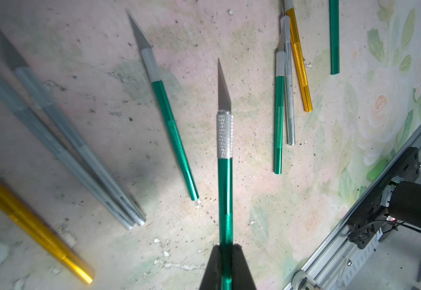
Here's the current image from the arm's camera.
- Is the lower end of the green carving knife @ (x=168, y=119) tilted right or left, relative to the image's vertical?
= right
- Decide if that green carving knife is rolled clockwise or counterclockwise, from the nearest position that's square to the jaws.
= counterclockwise
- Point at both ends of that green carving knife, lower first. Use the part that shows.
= (x=195, y=200) and (x=131, y=9)
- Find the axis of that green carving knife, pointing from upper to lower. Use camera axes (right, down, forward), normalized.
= x=0.28, y=0.94, z=0.20
